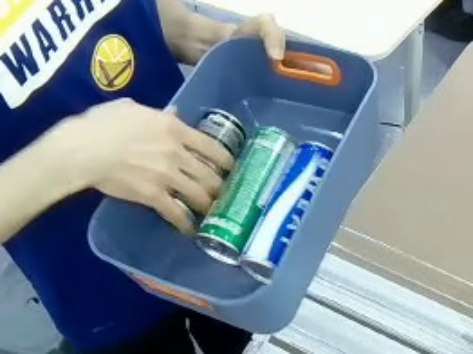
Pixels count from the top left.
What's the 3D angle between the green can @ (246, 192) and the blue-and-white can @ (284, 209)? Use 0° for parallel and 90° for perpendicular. 1°
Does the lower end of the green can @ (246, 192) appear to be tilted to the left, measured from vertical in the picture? Yes
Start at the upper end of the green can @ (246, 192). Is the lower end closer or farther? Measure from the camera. Closer
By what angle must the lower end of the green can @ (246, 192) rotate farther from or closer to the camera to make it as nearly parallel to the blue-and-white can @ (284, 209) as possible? Turn it closer to the camera by 1°
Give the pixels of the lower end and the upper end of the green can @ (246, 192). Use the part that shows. (212, 256) and (281, 129)
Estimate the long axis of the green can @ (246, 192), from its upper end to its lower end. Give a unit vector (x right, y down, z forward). x=-0.43, y=0.78, z=-0.46
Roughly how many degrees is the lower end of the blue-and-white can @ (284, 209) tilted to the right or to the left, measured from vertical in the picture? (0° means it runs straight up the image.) Left by 27°
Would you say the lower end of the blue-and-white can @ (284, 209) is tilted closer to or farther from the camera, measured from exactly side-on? Closer
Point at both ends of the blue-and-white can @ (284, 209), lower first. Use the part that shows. (250, 276) and (319, 143)
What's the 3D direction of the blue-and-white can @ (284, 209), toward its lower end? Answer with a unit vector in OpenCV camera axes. x=-0.44, y=0.76, z=-0.48
